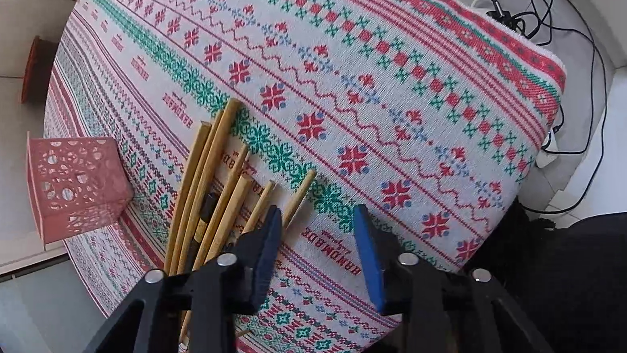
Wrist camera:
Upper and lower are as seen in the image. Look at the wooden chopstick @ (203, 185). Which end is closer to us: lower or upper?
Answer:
upper
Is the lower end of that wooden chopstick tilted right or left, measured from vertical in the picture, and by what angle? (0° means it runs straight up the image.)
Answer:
left by 18°
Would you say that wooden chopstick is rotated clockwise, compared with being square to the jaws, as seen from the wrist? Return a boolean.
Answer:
true
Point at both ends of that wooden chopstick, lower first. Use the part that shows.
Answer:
(179, 273) and (236, 99)
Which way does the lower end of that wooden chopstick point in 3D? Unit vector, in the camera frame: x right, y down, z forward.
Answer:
x=-0.44, y=0.86, z=0.27
